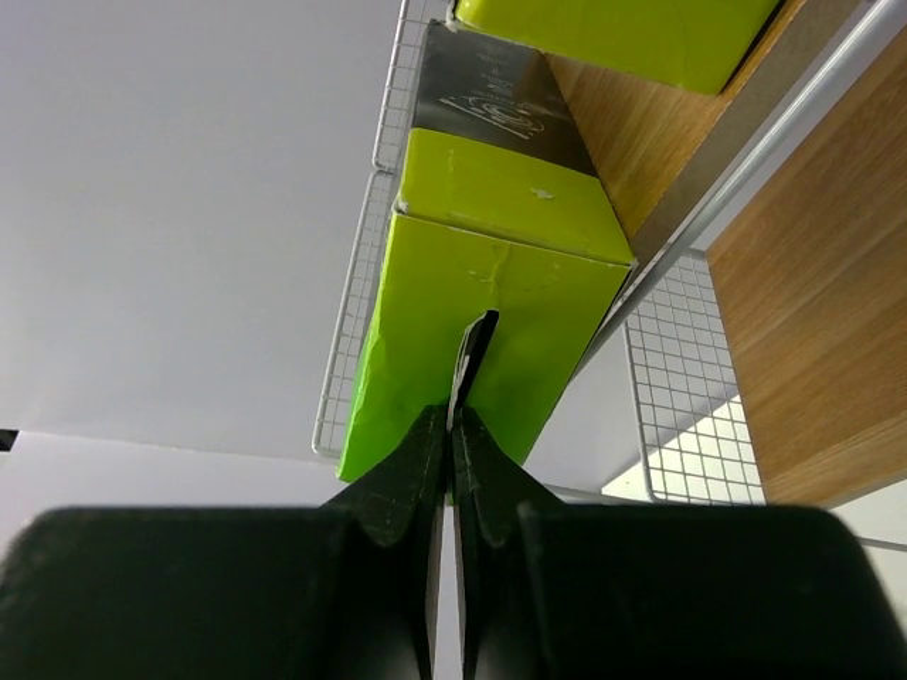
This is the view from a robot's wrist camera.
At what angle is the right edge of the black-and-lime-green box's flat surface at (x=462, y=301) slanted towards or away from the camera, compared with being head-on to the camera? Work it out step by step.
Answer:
Normal (right, down, forward): x=0.04, y=0.56, z=-0.83
Result: Away from the camera by 4°.
